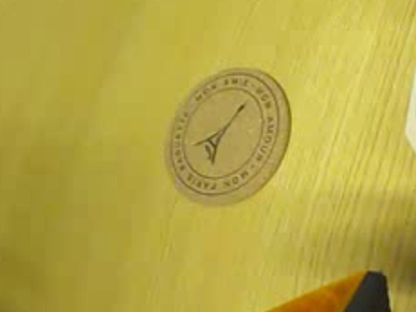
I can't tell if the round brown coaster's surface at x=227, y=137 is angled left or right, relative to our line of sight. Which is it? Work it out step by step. Normal (right, down, forward): (-0.64, -0.29, -0.71)
Result: Left.
